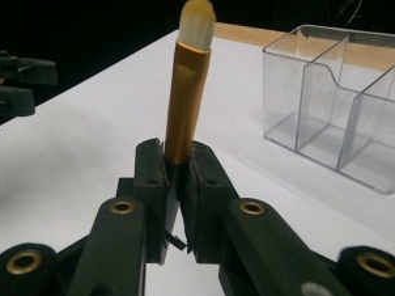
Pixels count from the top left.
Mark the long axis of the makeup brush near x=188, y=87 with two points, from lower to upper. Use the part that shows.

x=174, y=163 and x=203, y=0

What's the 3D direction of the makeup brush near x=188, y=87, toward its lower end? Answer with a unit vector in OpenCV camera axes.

[-0.18, 0.83, 0.52]

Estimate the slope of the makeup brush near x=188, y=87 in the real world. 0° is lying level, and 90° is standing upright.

69°

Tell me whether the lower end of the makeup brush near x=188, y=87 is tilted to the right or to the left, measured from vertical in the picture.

To the left

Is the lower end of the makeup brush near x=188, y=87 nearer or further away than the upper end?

Further away

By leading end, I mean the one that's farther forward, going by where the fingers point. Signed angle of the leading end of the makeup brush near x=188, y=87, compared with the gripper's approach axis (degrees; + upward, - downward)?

-73

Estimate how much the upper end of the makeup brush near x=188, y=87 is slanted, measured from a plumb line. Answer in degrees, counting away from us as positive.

8

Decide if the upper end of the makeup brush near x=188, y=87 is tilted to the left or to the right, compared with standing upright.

To the right

